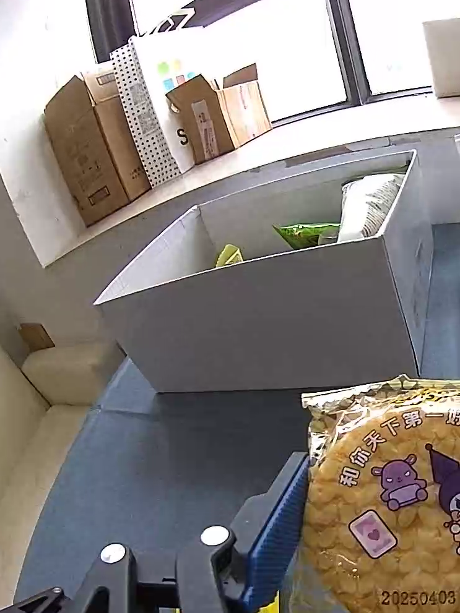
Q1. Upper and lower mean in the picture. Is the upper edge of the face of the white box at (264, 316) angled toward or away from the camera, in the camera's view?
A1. Toward.

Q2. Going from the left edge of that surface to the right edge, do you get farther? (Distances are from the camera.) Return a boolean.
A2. False

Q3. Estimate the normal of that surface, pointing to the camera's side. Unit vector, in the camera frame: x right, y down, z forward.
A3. (-0.42, 0.61, -0.67)

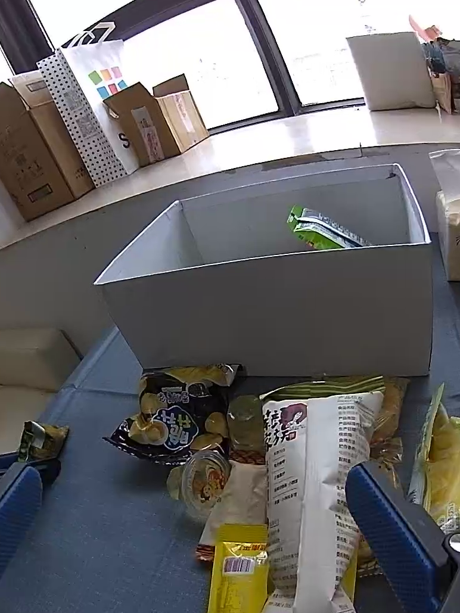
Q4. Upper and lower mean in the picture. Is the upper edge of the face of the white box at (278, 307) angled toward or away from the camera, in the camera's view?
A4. Toward.

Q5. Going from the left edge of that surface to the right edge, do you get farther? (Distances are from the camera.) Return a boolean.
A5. False

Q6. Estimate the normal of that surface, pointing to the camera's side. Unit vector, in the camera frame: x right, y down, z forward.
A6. (-0.29, 0.60, -0.75)

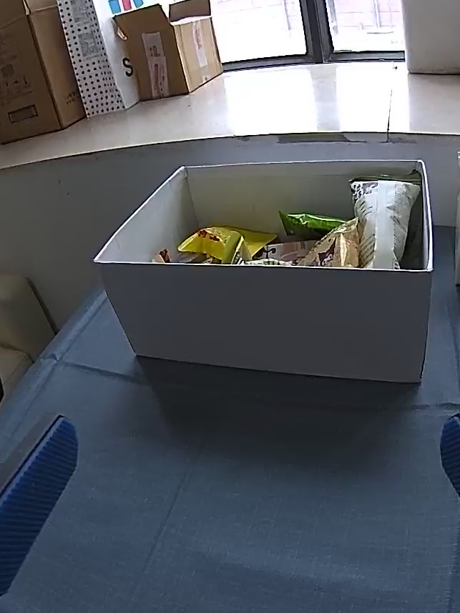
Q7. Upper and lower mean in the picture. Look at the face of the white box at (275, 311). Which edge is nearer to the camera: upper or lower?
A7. Upper.

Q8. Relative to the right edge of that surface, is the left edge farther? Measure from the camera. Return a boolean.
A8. True

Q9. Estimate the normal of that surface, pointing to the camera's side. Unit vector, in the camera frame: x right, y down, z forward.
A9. (-0.32, 0.65, -0.69)

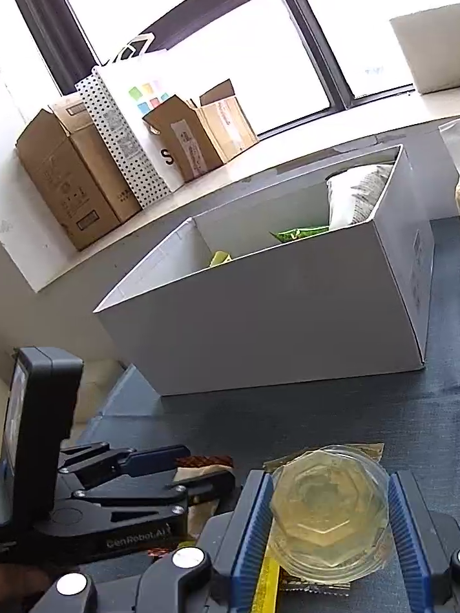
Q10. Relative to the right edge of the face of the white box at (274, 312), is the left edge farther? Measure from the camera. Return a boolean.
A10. True

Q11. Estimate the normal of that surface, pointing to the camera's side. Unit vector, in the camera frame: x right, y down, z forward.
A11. (-0.40, 0.60, -0.69)

